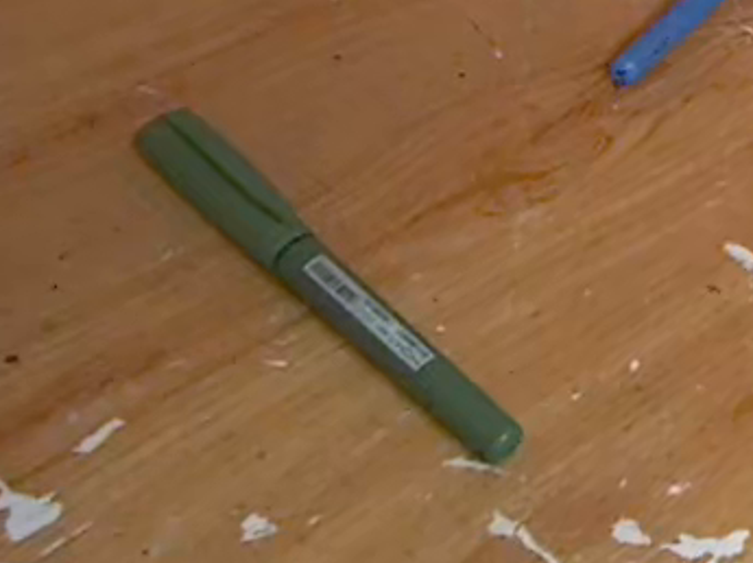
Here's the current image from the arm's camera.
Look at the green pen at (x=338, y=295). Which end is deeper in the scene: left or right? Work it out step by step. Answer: Ends: left (x=151, y=121); right (x=511, y=455)
Axis, right to left (right, down, forward): x=-0.61, y=-0.62, z=0.50
Result: left
